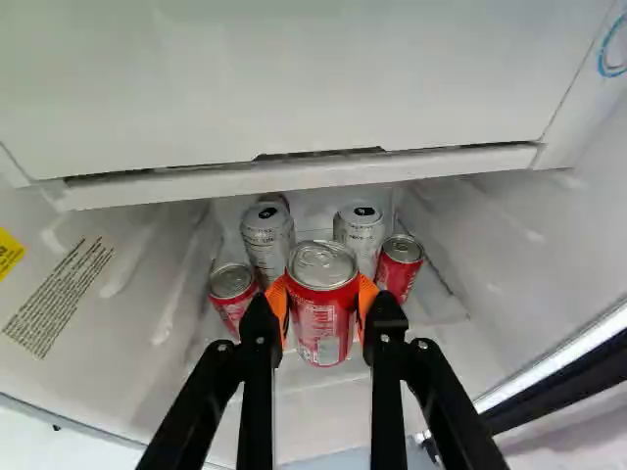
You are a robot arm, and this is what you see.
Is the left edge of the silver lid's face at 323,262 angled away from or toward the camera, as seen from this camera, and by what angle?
toward the camera by 5 degrees
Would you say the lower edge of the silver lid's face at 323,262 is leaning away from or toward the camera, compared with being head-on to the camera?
toward the camera
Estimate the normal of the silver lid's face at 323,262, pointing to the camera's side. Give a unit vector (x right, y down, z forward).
x=0.03, y=-0.76, z=-0.65
